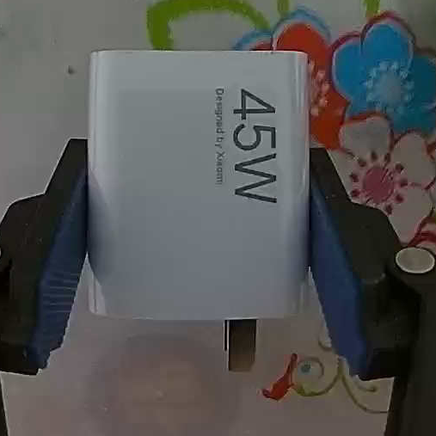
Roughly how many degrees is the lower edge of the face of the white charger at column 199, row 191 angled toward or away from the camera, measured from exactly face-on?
away by 3°
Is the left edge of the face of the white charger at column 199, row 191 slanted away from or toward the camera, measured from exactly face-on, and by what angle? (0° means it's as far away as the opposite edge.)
0°
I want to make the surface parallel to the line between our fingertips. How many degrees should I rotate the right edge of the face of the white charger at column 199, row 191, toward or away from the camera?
turn it away from the camera by 1°
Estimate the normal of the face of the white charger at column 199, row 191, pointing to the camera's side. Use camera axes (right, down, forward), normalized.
(0.04, 0.11, -0.99)
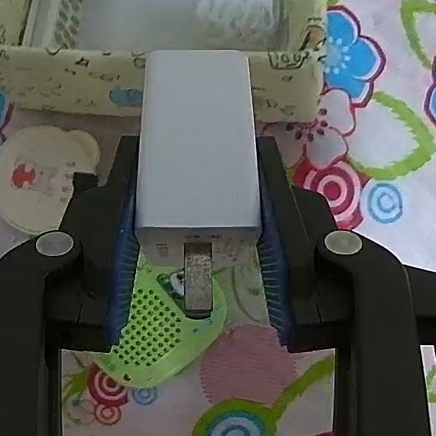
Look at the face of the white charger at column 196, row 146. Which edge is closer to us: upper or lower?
lower
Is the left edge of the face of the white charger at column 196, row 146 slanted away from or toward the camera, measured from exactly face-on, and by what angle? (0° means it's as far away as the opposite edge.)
toward by 2°
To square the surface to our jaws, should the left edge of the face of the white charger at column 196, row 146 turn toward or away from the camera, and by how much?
turn it away from the camera by 1°
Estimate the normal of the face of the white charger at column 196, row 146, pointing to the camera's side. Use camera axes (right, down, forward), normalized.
(0.07, -0.31, -0.95)
